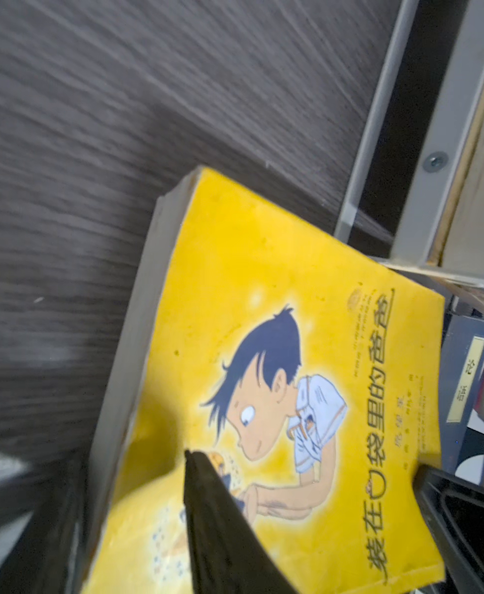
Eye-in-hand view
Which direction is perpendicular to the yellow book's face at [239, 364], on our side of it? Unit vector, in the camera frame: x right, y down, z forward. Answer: x=0.77, y=0.16, z=-0.62
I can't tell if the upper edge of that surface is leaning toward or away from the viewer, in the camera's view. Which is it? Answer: Toward
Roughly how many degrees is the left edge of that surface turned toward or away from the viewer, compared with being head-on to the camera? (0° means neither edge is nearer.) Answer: 52° toward
